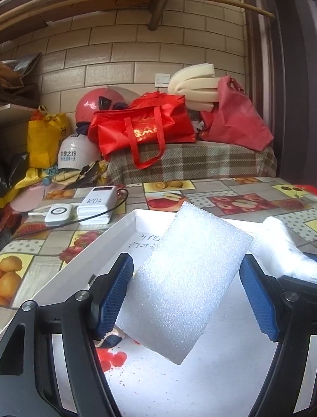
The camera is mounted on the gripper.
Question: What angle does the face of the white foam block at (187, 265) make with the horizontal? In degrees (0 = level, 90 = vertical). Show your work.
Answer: Normal (right, down, forward): (-0.10, -0.52, -0.85)
Up: (-0.03, -0.93, -0.38)
Result: 36 deg

